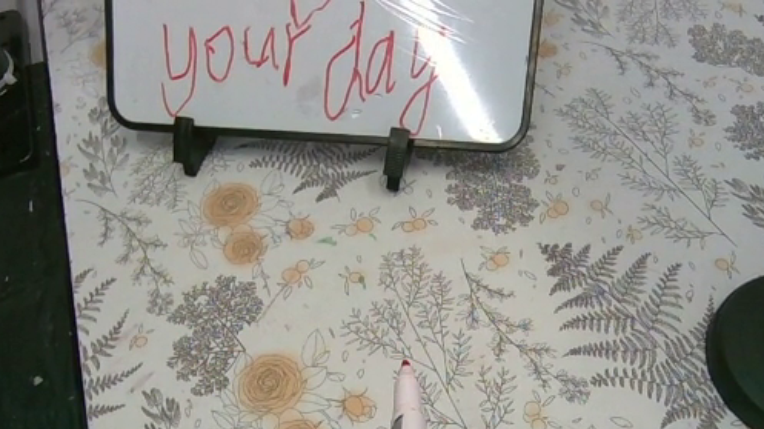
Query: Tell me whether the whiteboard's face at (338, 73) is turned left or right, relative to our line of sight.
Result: left
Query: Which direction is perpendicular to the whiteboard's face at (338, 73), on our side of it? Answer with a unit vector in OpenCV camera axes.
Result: [-0.19, -0.07, -0.98]
